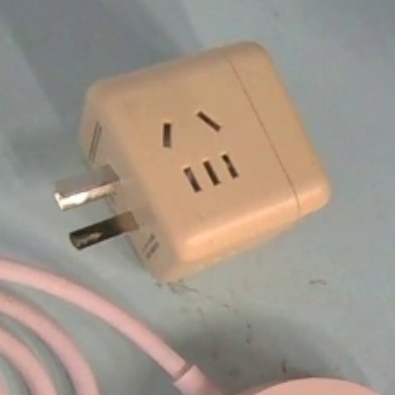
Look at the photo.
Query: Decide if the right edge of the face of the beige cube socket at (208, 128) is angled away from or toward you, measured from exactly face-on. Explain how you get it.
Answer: Normal (right, down, forward): x=0.18, y=-0.24, z=-0.95
Result: away
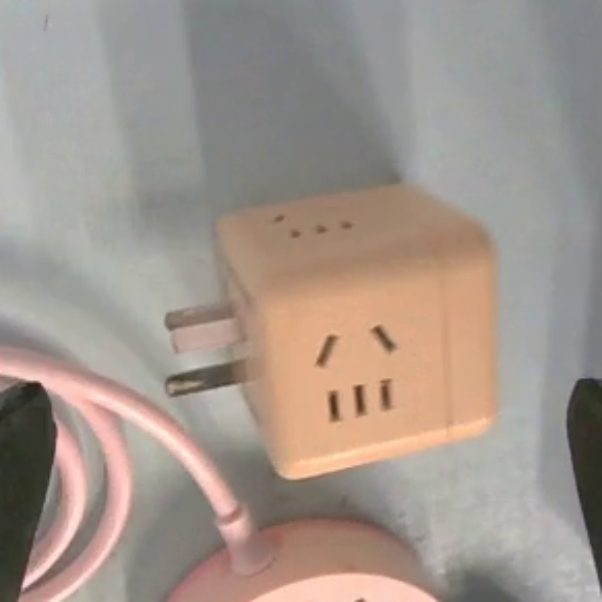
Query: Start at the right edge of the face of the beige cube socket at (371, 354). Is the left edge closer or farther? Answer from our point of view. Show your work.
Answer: Normal (right, down, forward): x=0.25, y=0.33, z=-0.91
Result: closer
